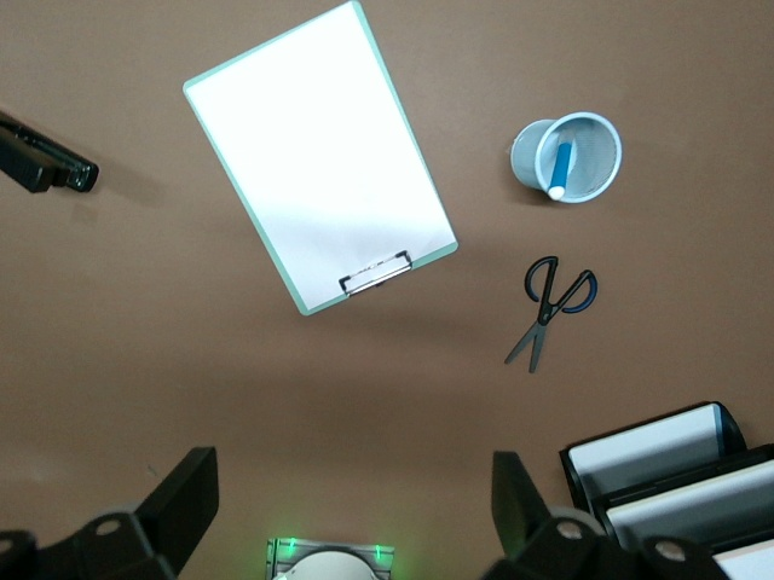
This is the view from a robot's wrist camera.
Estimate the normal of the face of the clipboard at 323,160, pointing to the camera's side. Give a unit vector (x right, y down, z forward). (0.02, 0.27, -0.96)
